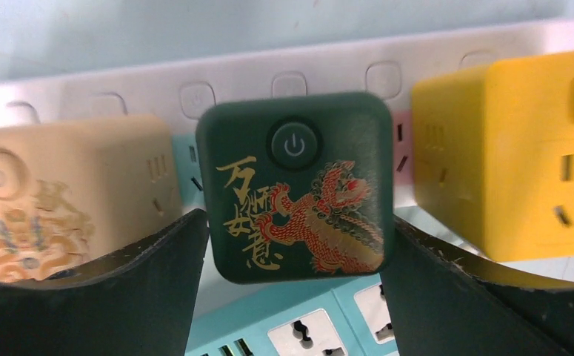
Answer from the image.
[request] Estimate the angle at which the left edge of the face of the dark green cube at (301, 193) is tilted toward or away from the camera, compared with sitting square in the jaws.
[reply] 1 degree away
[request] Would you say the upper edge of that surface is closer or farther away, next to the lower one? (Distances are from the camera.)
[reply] closer
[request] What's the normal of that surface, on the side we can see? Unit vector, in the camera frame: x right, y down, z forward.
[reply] [-0.02, 0.22, -0.98]
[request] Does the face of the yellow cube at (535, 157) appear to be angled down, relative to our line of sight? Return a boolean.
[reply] true
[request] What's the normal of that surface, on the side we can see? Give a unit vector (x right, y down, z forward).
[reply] [-0.05, 0.21, -0.98]
